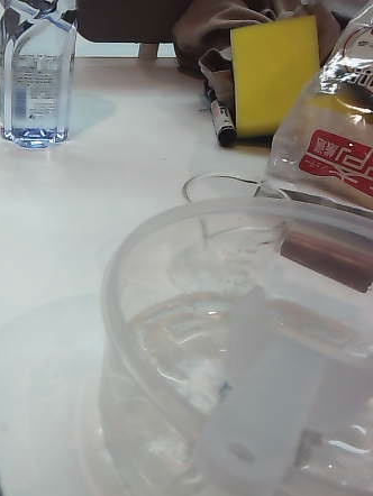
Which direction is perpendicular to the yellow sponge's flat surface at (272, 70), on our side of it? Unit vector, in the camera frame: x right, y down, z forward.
(-0.13, -0.21, -0.97)
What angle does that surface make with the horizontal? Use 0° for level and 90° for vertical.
47°.
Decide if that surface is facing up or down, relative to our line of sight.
Up.
